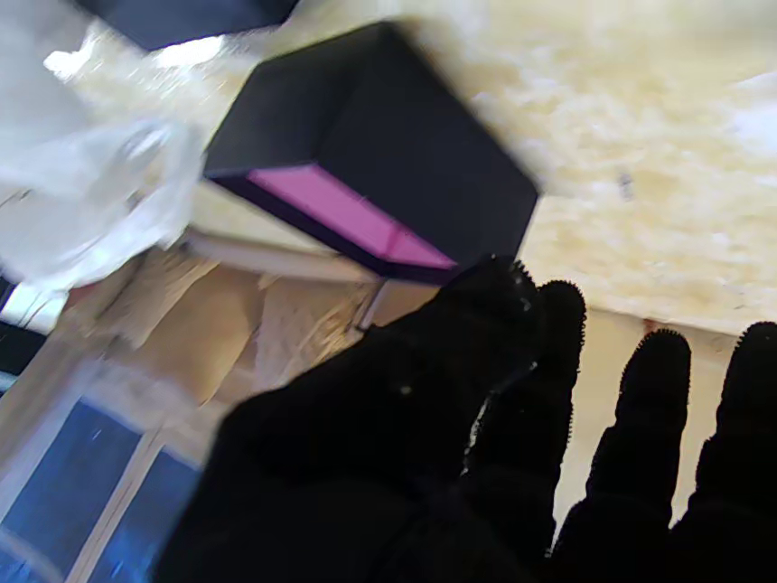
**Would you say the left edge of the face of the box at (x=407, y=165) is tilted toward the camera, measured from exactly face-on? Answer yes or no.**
Yes

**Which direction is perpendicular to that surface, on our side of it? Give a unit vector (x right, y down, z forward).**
[0.59, 0.10, -0.80]

